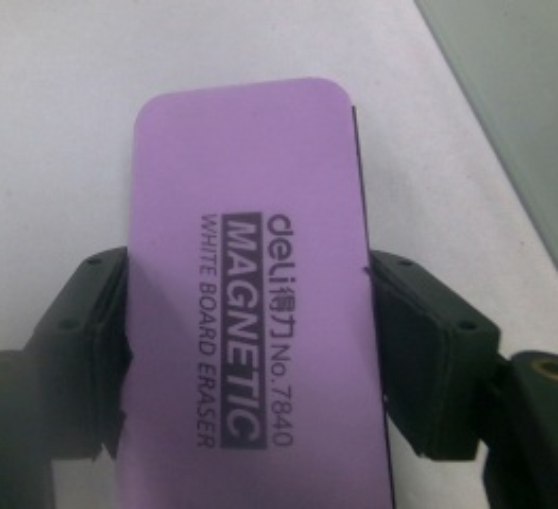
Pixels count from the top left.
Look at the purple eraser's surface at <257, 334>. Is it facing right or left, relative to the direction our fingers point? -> Left.
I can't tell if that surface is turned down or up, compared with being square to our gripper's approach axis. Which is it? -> Up.
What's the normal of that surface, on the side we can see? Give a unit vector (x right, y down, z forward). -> (0.00, -0.24, -0.97)
